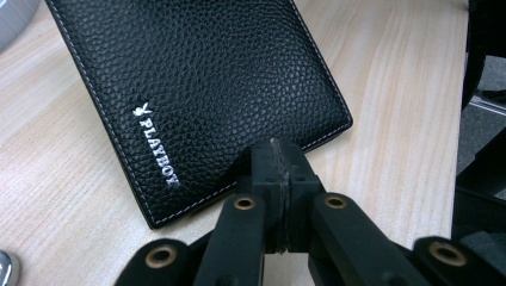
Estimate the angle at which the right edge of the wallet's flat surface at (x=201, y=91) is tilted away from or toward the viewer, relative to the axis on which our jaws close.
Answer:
13° away from the viewer
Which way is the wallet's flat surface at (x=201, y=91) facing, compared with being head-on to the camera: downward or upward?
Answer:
upward
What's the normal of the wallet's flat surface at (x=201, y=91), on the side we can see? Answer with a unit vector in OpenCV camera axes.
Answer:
(0.23, -0.13, -0.97)
